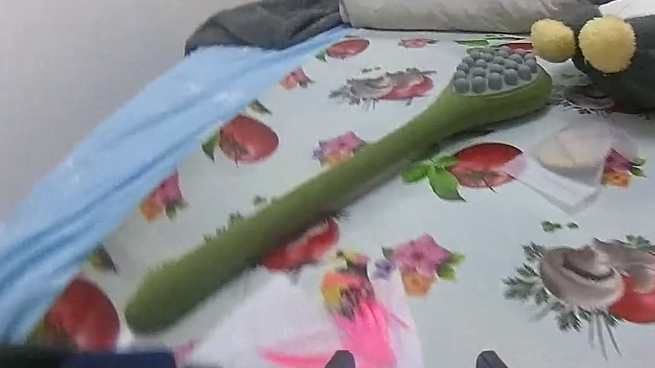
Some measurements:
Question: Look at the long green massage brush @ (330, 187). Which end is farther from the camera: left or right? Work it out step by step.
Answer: Ends: left (130, 327); right (541, 62)
Axis, right to left (right, down, forward): x=-0.80, y=0.51, z=-0.31
Result: Right

